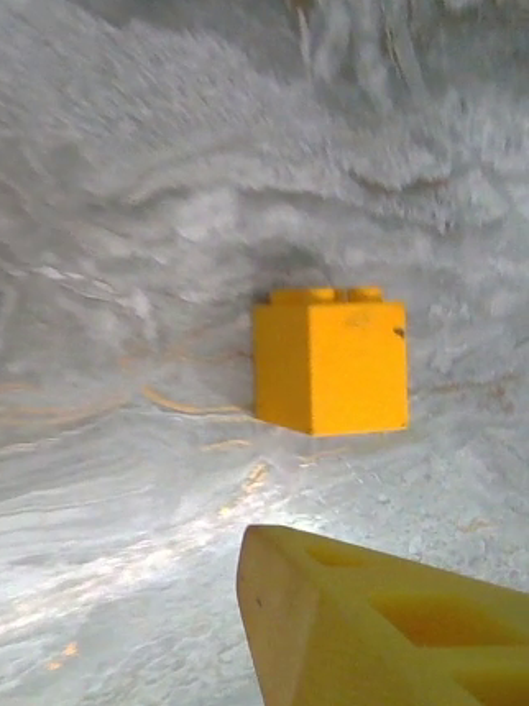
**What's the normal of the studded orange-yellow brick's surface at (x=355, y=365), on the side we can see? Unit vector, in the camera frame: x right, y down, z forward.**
(0.48, 0.04, -0.87)

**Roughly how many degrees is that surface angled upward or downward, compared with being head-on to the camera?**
Down by 4°

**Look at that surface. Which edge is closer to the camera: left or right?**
Left

